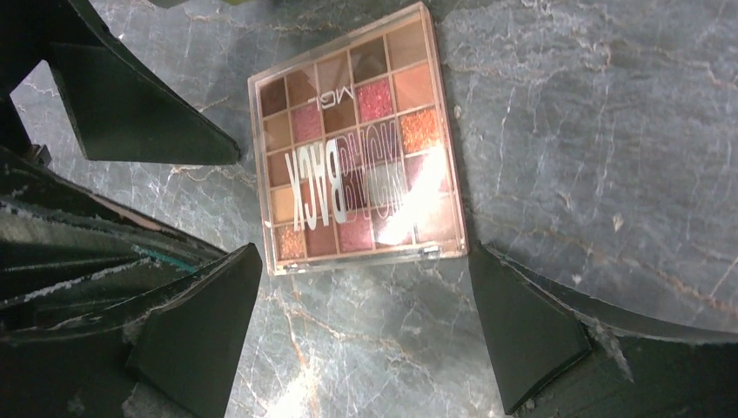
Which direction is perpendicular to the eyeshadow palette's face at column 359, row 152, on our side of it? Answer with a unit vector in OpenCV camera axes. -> [-0.44, 0.01, -0.90]
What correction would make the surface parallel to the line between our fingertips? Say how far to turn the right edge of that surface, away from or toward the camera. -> turn it away from the camera by 26 degrees
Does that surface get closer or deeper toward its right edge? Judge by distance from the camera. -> closer
